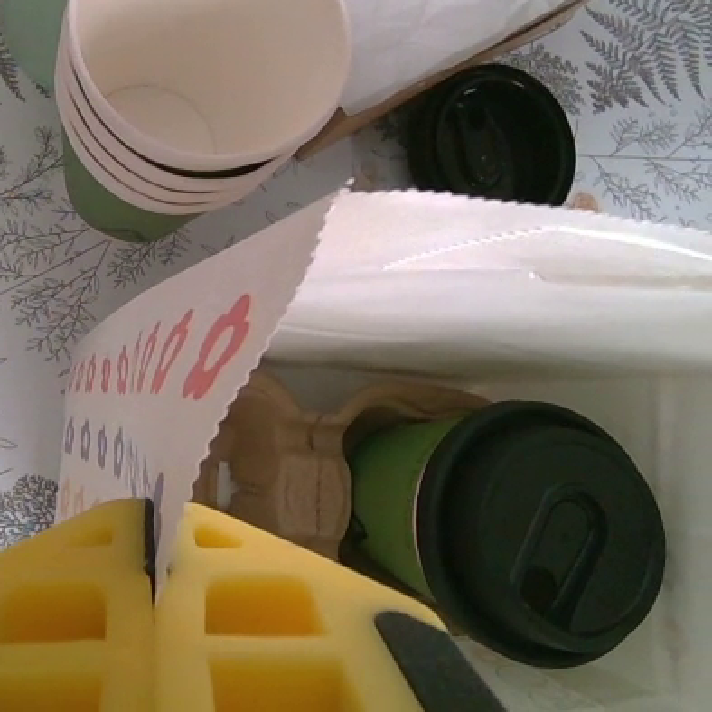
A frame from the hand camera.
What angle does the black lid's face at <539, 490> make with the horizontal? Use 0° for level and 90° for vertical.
12 degrees
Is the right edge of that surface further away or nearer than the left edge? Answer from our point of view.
further away
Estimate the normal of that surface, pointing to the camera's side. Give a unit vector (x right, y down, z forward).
(0.26, -0.07, -0.96)
